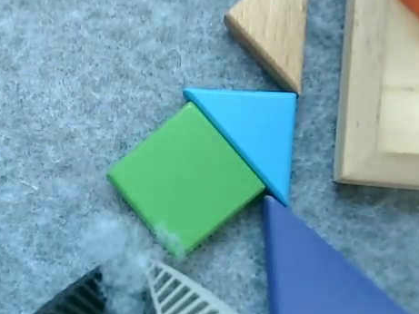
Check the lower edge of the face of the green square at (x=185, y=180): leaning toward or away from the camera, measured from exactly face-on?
Toward the camera
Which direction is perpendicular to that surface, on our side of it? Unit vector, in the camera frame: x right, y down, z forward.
[0.06, -0.20, -0.98]
